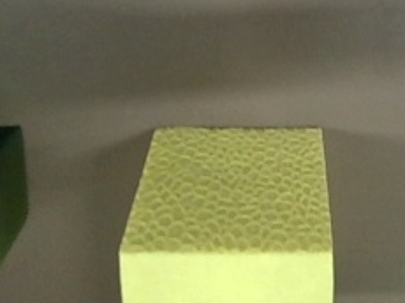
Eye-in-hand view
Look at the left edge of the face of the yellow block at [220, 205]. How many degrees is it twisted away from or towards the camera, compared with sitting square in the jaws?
away by 3°
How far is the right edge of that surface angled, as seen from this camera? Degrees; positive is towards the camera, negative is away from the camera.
8
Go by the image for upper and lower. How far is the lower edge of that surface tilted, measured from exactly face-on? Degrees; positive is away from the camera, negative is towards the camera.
-48
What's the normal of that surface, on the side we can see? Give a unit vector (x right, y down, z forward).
[-0.10, -0.79, -0.61]
